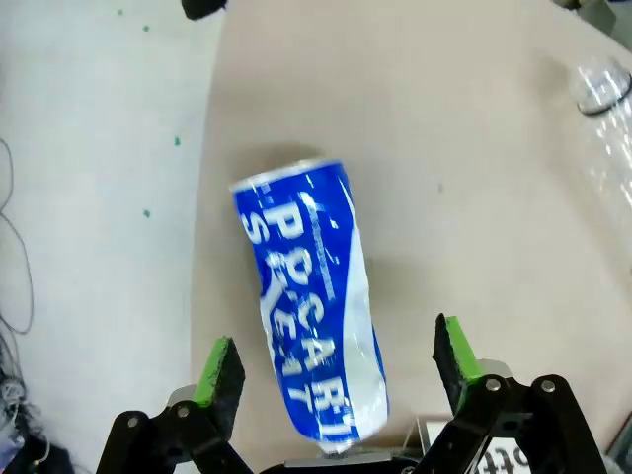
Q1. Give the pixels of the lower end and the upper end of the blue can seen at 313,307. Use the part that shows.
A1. 342,450 and 286,164

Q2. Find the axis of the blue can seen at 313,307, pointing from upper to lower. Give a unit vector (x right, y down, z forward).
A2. [0.18, 0.98, 0.13]

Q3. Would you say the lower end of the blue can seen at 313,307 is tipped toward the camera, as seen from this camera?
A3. No.

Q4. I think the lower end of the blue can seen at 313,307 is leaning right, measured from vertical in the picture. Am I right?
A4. Yes.

